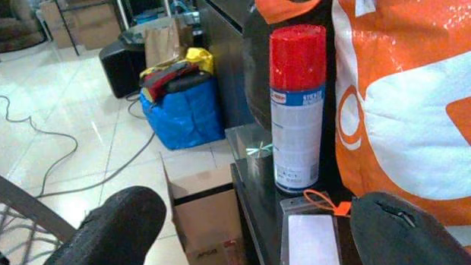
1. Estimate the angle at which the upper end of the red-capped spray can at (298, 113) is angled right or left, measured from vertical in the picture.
0 degrees.
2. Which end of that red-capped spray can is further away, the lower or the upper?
The lower end.
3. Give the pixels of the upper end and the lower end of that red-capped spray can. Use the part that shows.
(298, 25) and (297, 193)
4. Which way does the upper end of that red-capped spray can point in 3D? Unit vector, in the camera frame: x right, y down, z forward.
[-0.12, -0.88, -0.46]
